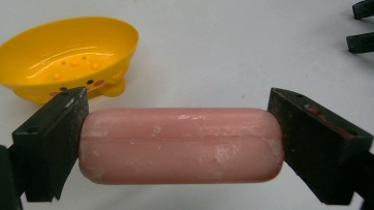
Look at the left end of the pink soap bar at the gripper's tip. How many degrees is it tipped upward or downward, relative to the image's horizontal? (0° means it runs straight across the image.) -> downward by 2°
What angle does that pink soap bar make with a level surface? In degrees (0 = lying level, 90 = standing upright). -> 3°
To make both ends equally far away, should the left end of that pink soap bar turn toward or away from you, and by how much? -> turn it away from me by 7°
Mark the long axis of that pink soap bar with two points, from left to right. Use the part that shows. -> (78, 152) and (282, 143)
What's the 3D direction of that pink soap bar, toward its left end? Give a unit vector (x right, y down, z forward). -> [-0.99, 0.04, -0.15]
